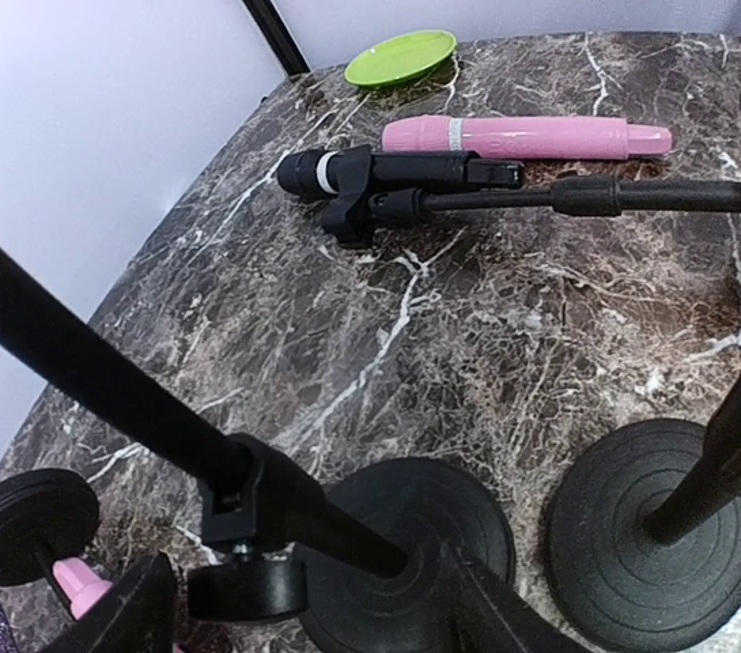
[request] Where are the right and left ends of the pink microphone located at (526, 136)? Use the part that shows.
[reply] (671, 146) and (382, 137)
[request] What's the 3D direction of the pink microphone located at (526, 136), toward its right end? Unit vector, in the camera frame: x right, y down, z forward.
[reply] (0.91, 0.12, -0.39)
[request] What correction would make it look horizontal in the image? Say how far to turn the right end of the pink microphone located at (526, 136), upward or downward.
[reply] Turn it up by 2 deg.
